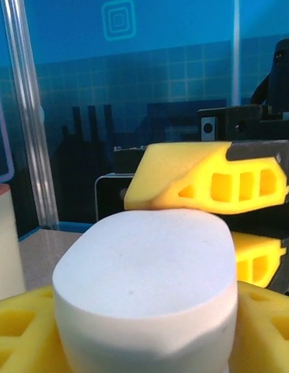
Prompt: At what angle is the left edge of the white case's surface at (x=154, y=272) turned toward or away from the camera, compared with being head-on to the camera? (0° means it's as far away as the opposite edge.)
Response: 0 deg

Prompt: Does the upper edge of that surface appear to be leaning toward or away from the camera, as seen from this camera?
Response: Away from the camera

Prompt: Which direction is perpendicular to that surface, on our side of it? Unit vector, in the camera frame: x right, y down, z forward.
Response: x=-0.02, y=-0.94, z=-0.34

